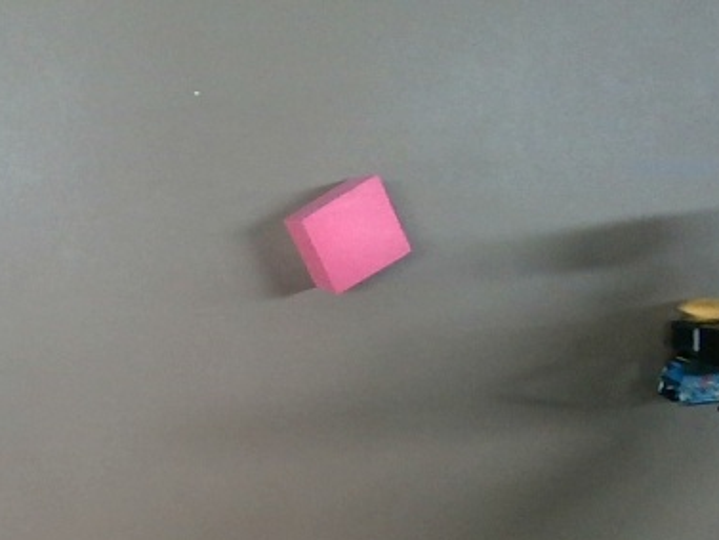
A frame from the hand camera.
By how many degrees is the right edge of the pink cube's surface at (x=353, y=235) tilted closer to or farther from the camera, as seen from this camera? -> 14 deg farther
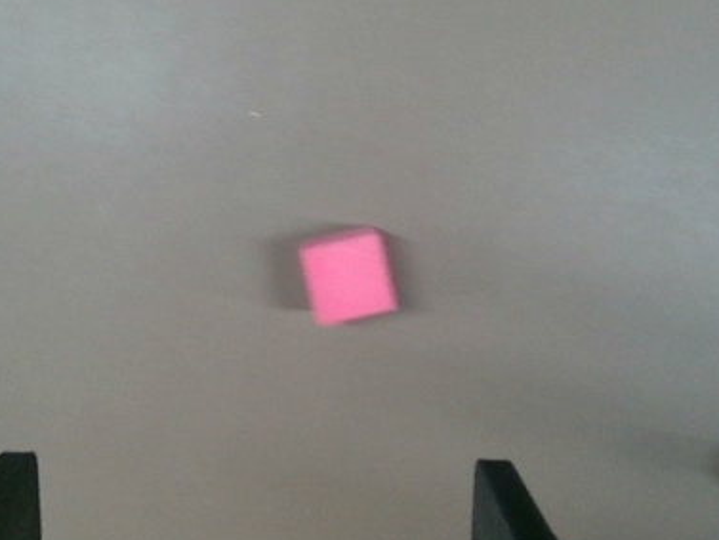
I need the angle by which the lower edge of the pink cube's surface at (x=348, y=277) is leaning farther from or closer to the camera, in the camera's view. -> 9 deg farther
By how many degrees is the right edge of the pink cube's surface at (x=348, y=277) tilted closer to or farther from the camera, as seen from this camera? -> 1 deg closer
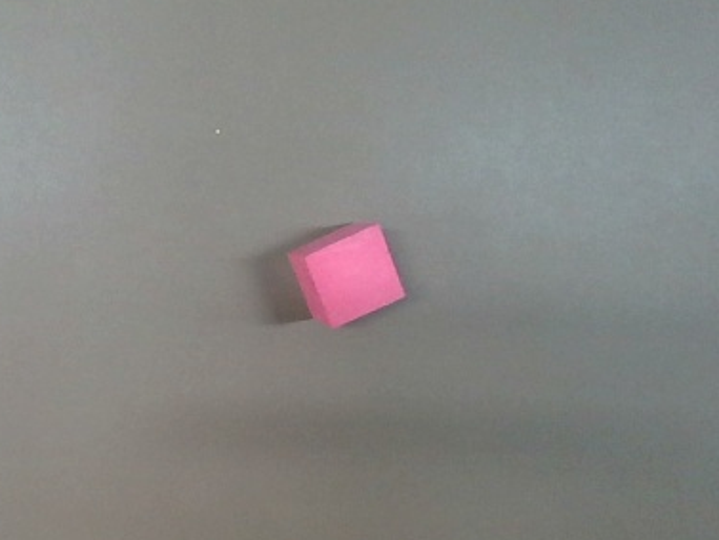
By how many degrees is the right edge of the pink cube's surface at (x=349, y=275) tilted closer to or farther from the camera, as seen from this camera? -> 14 deg farther
